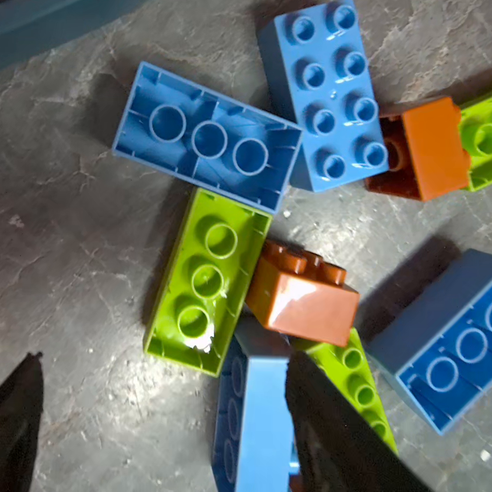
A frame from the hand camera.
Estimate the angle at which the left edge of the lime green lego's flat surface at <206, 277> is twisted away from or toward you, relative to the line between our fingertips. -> toward by 4°
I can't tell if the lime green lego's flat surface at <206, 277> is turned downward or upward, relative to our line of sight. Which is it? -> down
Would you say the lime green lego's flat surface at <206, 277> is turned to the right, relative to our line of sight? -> yes
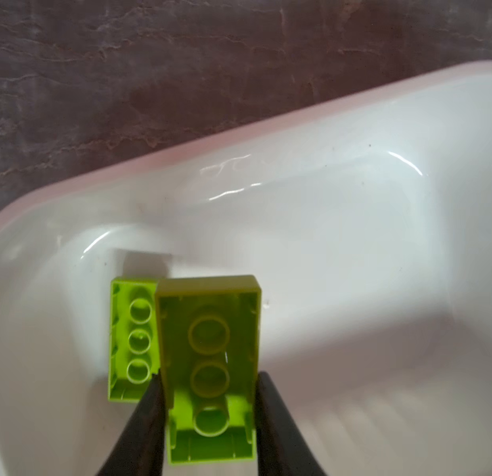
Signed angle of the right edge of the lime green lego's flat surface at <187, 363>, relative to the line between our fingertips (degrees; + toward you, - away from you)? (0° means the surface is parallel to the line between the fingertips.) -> -3
